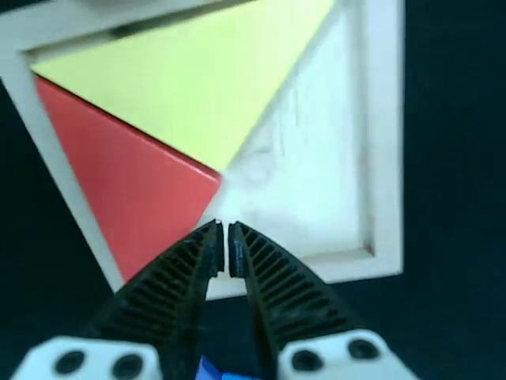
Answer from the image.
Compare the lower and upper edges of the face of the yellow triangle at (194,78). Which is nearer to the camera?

The upper edge

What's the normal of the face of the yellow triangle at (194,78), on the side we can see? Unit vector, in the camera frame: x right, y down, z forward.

[0.02, 0.45, -0.89]

